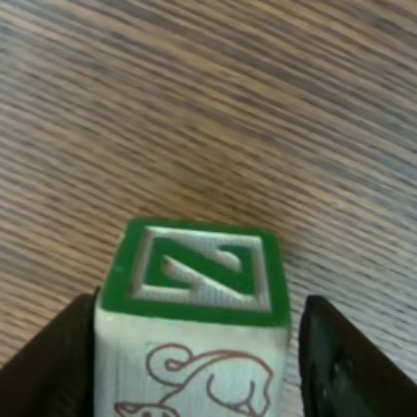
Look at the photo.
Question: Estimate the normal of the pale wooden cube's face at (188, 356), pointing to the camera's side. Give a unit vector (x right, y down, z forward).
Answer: [-0.03, 0.39, -0.92]

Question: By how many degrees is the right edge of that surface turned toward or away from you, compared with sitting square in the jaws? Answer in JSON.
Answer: {"direction": "toward", "degrees": 2}

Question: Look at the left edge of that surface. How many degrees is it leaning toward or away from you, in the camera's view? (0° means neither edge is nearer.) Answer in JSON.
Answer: {"direction": "away", "degrees": 4}

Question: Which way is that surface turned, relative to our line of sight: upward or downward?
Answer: Down.

